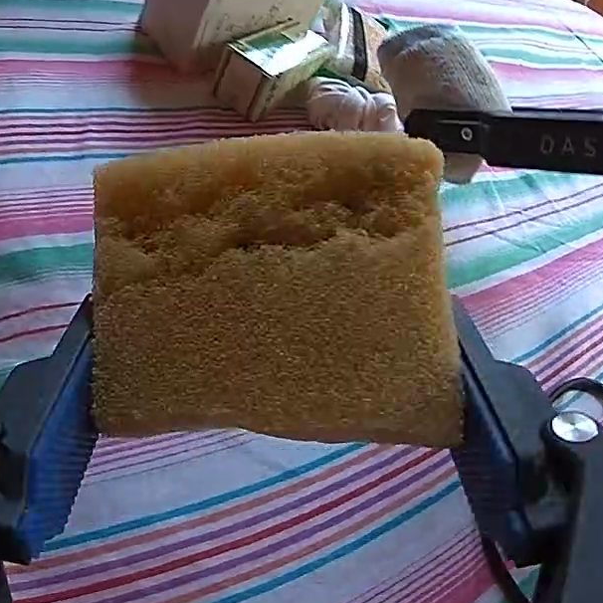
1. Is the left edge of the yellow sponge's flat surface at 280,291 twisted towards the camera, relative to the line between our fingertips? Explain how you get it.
Normal (right, down, forward): x=-0.09, y=-0.24, z=-0.97
Line between the fingertips: x=1.00, y=0.00, z=0.07
Result: No.
